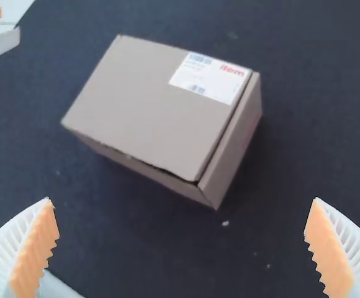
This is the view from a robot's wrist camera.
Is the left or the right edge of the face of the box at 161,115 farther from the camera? The left edge
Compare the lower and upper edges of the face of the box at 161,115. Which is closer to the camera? The lower edge
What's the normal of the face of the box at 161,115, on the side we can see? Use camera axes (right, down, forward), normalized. x=-0.26, y=-0.35, z=-0.90
